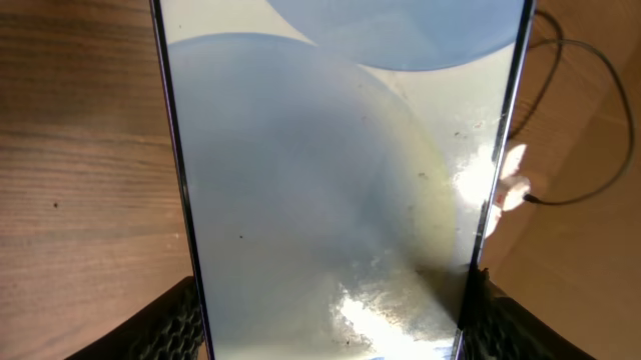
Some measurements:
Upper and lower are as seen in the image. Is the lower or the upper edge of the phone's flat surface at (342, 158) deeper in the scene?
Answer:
Lower
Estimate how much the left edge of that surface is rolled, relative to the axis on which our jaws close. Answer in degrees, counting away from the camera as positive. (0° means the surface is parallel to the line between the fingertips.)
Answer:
0
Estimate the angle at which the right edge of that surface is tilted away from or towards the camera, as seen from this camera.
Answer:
4° away
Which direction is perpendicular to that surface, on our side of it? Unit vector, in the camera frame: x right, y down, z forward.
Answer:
x=0.00, y=0.35, z=-0.94
